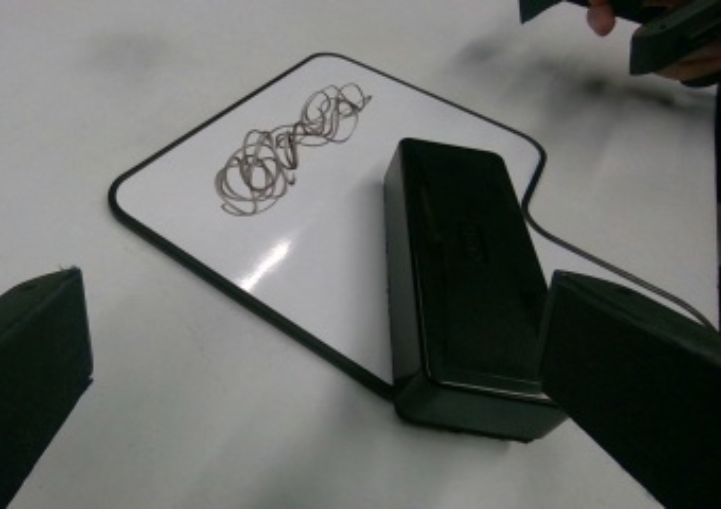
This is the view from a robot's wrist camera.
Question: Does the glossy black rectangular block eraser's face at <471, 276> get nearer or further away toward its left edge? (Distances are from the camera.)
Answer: Nearer

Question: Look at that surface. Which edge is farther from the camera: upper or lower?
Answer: Upper

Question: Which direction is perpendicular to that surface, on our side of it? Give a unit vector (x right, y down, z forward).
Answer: x=0.24, y=-0.65, z=-0.72

